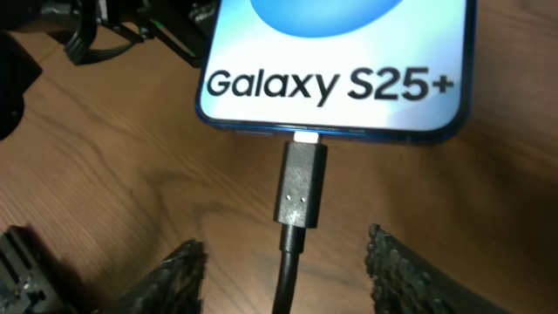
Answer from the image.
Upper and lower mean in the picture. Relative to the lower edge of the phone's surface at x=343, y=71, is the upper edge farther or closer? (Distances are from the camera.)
Farther
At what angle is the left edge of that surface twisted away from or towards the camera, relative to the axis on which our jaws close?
18 degrees away
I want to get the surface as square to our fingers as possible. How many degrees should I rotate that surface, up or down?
Turn it 37 degrees down
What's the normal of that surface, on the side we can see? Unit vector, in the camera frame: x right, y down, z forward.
[-0.31, -0.21, -0.93]
